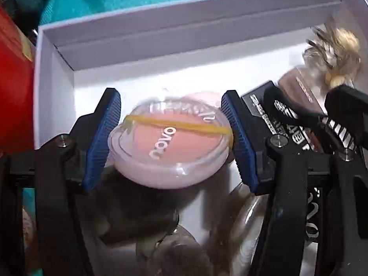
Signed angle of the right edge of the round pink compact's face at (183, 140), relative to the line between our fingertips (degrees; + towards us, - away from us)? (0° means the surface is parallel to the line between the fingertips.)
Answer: 7
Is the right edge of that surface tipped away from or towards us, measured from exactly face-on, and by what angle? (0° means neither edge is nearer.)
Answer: towards us by 5 degrees
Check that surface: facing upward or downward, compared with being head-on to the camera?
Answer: upward
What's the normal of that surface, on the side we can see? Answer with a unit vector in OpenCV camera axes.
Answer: x=-0.06, y=-0.64, z=-0.77
